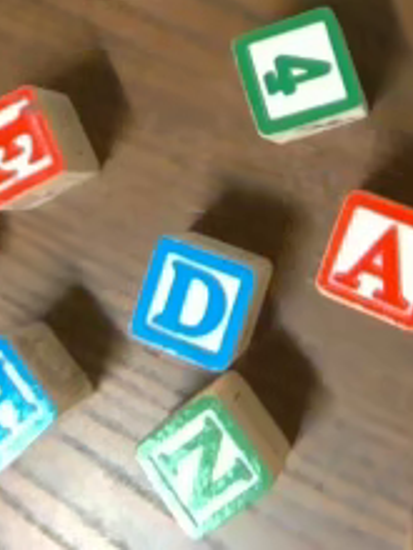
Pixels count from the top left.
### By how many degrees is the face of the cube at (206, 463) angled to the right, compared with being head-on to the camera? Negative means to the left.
-14

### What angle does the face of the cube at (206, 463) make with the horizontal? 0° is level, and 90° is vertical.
0 degrees

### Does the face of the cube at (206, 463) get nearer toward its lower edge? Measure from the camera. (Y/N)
N

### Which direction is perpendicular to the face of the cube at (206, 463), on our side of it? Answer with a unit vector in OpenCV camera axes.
[-0.23, 0.10, -0.97]

